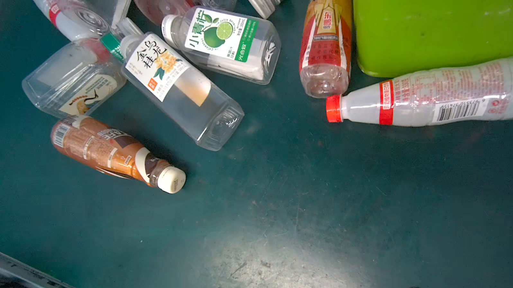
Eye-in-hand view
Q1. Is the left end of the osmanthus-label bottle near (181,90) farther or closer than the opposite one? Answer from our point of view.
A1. Farther

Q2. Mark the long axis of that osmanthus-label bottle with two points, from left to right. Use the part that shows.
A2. (113,26) and (230,137)

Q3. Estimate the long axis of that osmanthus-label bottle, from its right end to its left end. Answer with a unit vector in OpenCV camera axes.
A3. [-0.68, -0.60, 0.42]

